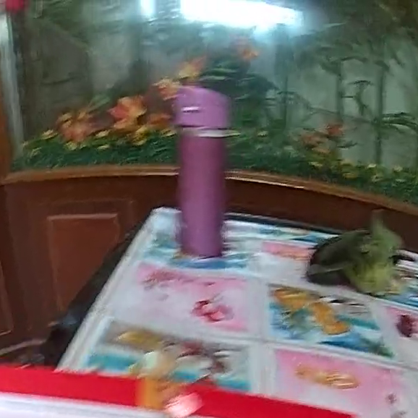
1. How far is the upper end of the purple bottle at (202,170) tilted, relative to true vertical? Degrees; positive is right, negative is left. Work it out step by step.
Ends: upper (201,86); lower (200,257)
Axis, lower to upper (right, down, forward): [0.05, -0.97, -0.26]
Up: [0.08, -0.97, -0.21]
Result: -2
